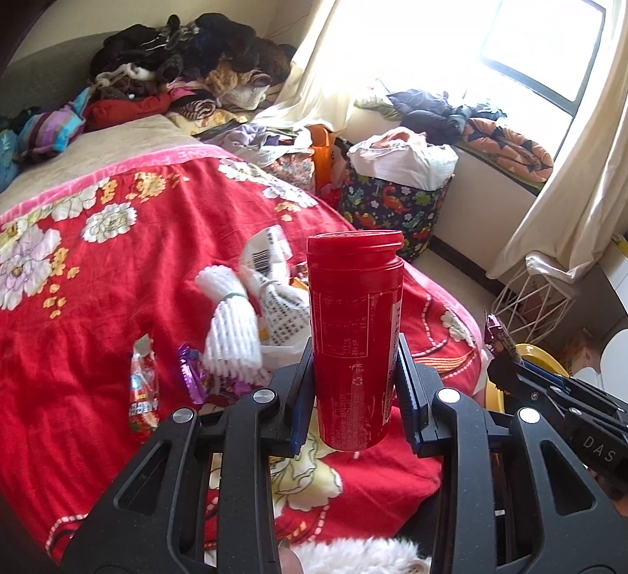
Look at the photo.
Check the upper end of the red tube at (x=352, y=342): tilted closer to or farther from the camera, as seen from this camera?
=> closer
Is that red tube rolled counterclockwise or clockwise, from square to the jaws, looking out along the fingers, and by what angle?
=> 1° CCW
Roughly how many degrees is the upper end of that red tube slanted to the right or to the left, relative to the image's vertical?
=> 1° left
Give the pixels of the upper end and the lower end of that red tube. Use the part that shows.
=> (x=351, y=230) and (x=353, y=452)
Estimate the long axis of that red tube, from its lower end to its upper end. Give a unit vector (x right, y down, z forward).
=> (-0.05, -0.96, -0.29)
